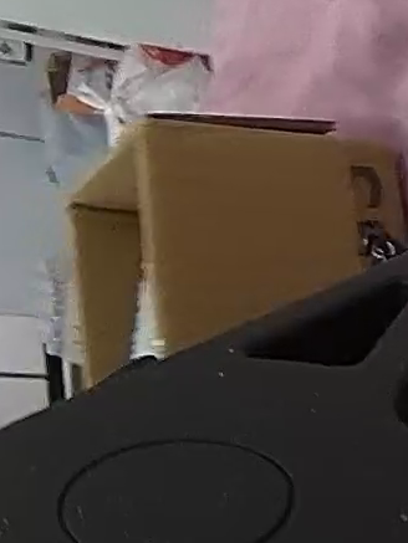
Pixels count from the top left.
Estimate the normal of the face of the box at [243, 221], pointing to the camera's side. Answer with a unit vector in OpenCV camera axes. (0.21, -0.13, -0.97)
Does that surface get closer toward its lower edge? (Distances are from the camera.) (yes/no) yes
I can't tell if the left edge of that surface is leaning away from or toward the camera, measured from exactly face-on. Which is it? toward
